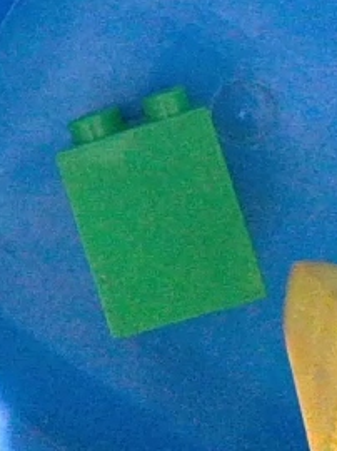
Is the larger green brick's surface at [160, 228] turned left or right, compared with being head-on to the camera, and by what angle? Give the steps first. Normal (right, down, forward): [0.07, 0.25, -0.97]
Result: 4° right
